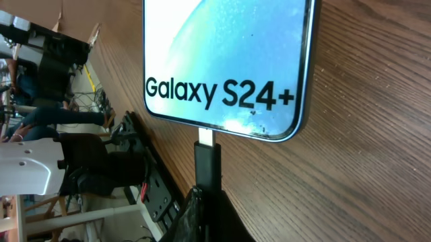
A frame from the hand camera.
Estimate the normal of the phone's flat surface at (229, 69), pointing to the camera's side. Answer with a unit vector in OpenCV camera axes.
x=-0.58, y=0.08, z=-0.81

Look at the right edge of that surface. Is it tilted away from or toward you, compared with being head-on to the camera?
toward

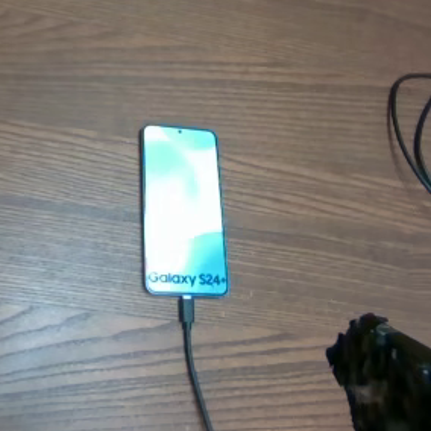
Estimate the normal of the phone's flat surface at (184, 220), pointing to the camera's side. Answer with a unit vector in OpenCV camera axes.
x=0.40, y=-0.27, z=-0.88

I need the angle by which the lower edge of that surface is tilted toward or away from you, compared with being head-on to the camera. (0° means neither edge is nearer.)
16° toward

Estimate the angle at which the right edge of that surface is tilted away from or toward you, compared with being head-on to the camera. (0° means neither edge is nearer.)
21° away

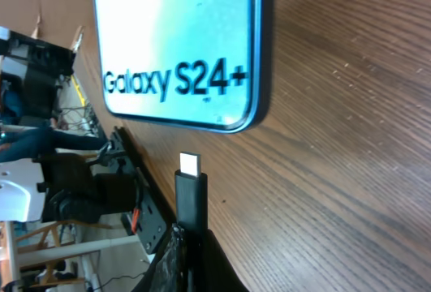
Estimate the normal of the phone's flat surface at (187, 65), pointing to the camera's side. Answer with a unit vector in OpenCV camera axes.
x=-0.65, y=0.16, z=-0.75

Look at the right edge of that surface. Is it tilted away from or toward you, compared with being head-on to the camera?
toward

